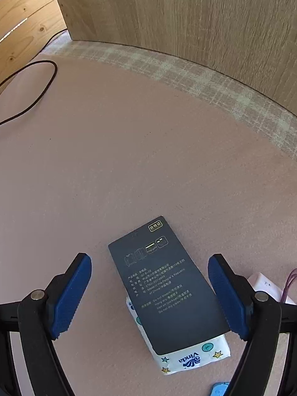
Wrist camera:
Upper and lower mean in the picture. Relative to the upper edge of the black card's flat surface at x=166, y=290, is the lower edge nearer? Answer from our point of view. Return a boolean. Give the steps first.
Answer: Normal (right, down, forward): [-0.37, -0.60, -0.71]
Result: True
